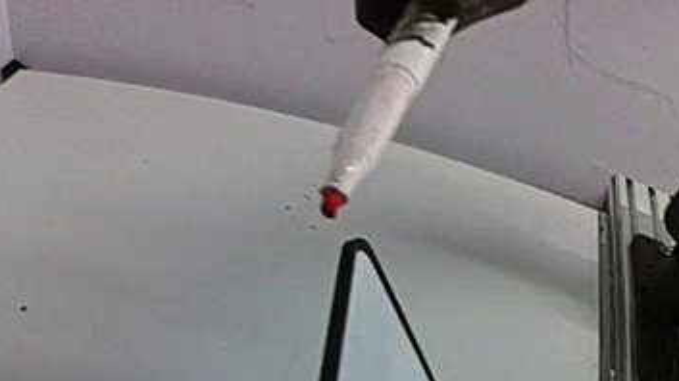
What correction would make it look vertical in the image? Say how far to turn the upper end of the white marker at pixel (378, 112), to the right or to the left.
Turn it 27 degrees to the left.

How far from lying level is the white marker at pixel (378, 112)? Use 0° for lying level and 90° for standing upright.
19 degrees.

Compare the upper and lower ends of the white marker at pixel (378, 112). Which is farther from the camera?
The upper end.

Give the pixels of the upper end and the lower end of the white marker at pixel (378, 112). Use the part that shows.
(433, 9) and (327, 216)

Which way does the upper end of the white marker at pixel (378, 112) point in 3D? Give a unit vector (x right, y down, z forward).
(0.36, -0.77, 0.53)

